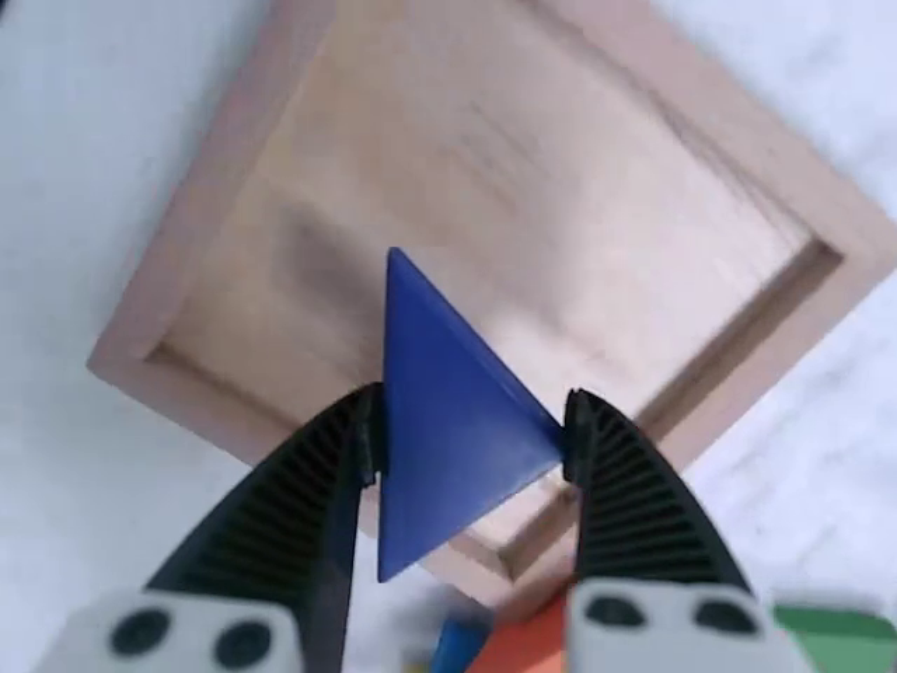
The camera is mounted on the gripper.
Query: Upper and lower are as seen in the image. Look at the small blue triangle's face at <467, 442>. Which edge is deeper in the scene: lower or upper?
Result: the lower edge
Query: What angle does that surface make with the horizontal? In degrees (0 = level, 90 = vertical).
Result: 10°
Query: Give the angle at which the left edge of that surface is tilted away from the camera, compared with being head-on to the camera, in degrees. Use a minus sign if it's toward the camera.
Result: 3
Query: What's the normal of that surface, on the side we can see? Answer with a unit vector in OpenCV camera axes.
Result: x=-0.07, y=0.26, z=-0.96
